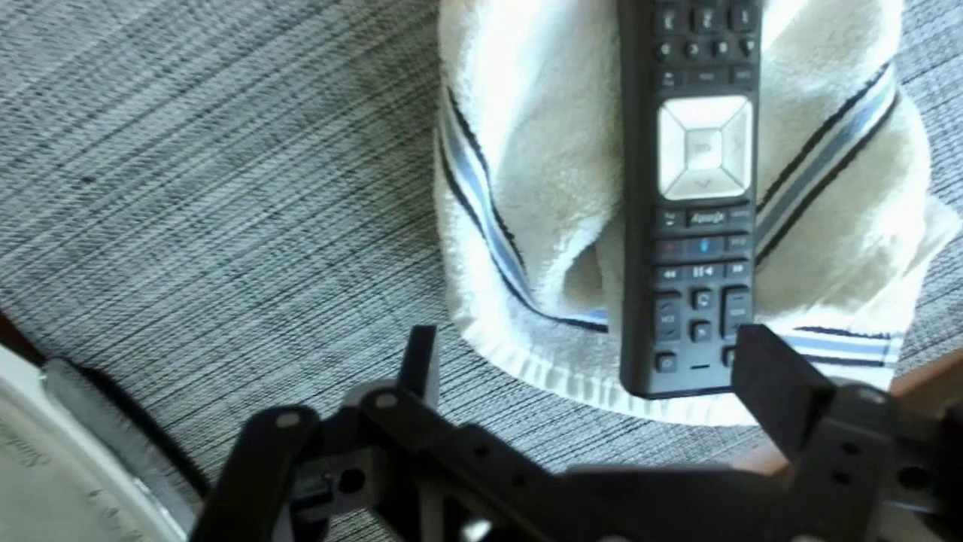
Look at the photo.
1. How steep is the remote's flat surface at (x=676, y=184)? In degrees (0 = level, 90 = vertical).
3°.
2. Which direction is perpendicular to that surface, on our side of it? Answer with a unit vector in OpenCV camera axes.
(0.01, 0.20, -0.98)
